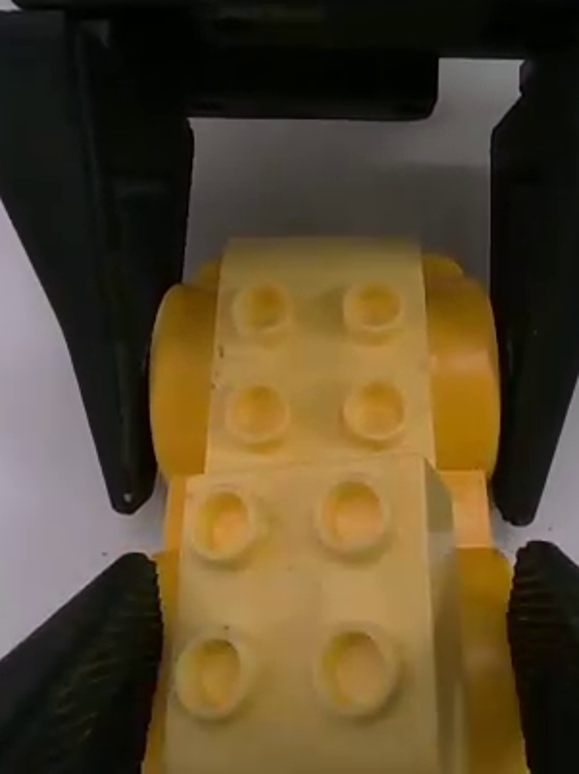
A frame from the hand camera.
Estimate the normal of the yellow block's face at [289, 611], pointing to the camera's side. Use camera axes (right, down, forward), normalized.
(-0.16, -0.36, -0.92)
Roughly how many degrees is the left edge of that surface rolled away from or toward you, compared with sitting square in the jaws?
away by 6 deg
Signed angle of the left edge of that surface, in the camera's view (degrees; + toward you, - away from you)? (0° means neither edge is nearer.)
-9
